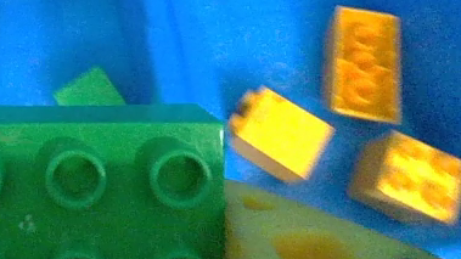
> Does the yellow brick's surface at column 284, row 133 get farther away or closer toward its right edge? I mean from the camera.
farther away
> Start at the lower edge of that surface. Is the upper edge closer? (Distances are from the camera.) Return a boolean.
false
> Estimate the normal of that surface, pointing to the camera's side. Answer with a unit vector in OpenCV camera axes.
(0.19, -0.19, -0.96)
